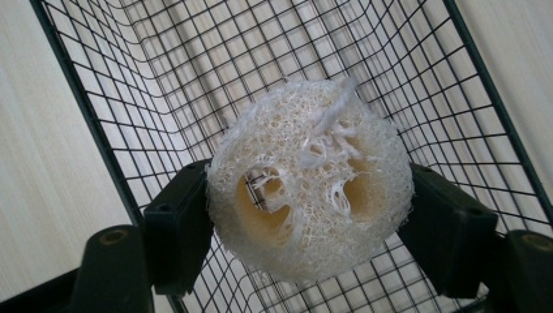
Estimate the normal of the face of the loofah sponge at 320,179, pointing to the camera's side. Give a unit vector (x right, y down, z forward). [0.02, 0.19, -0.98]
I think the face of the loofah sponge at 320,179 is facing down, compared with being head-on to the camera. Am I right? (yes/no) yes
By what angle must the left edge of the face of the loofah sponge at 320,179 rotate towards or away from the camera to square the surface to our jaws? turn it 1° away from the camera
